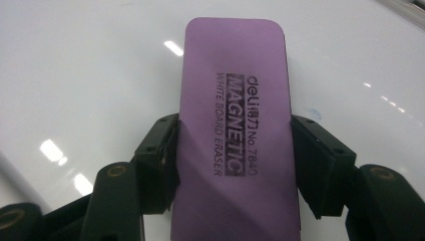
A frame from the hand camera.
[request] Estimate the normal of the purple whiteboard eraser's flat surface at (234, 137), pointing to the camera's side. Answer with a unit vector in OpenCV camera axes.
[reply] x=0.01, y=-0.24, z=-0.97
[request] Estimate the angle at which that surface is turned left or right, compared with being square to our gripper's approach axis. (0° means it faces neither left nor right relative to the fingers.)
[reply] 0°.
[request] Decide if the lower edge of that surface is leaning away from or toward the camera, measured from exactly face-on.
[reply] Toward.
